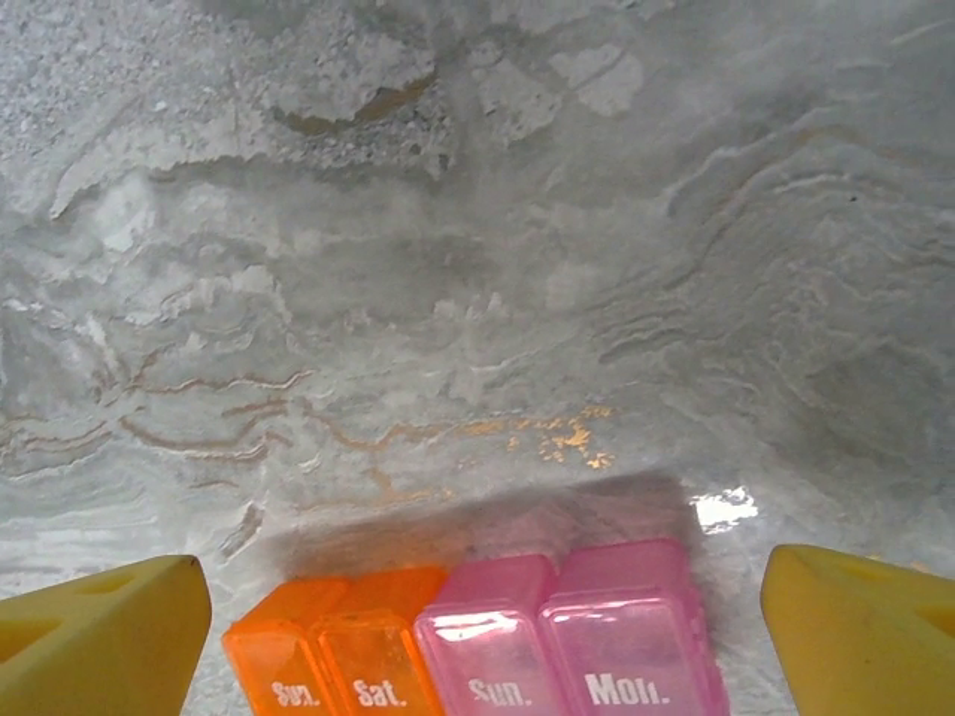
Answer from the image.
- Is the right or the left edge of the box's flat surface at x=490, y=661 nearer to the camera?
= The right edge.
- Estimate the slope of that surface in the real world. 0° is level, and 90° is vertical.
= 4 degrees.
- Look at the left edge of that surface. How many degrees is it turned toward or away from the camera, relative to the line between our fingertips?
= Away from the camera by 16 degrees.
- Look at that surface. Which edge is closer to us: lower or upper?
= The upper edge.
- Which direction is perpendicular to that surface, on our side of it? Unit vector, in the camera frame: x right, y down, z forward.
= (-0.28, 0.28, -0.92)
